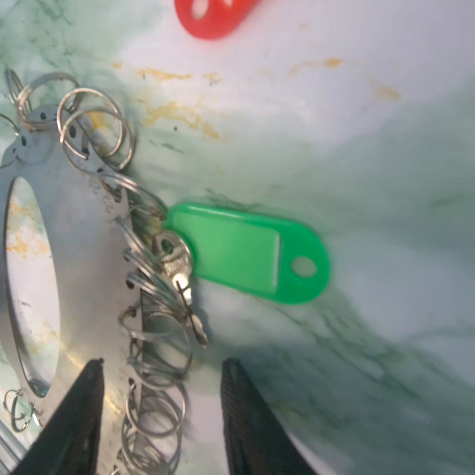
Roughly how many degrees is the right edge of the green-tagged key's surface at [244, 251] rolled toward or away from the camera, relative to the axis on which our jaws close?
33 degrees toward the camera
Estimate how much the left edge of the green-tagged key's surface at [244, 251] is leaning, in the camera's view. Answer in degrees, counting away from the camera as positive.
19
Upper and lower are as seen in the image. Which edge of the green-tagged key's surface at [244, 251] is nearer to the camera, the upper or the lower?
the upper edge
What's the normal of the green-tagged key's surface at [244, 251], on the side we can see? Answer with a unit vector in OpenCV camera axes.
x=-0.32, y=0.32, z=-0.89
